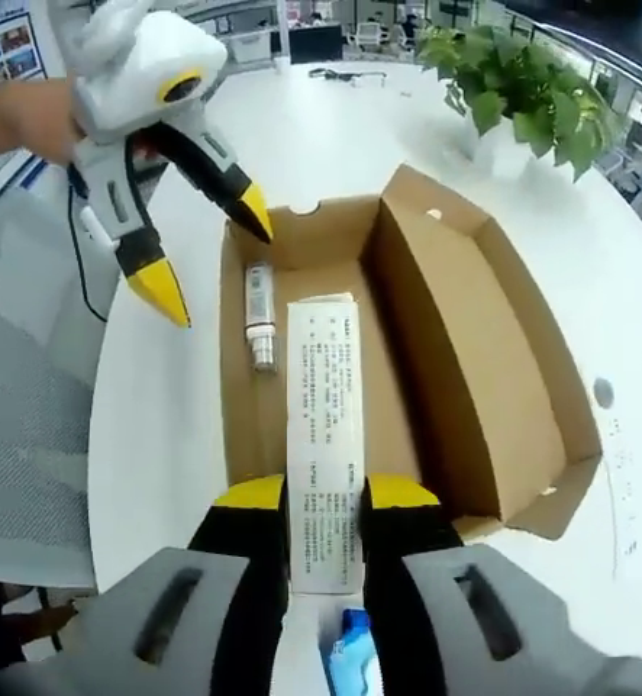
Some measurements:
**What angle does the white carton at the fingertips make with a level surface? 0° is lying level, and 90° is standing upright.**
9°

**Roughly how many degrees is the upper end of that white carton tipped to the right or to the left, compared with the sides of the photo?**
0°

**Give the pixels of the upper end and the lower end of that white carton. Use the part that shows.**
<323, 295> and <325, 594>

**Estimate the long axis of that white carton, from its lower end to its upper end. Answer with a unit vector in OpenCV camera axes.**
x=0.00, y=-0.95, z=0.30

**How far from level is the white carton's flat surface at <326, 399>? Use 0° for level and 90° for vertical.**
11°

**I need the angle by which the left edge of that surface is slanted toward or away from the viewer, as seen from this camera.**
4° away from the viewer

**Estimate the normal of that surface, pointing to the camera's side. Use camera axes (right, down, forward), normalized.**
x=-0.08, y=-0.27, z=-0.96

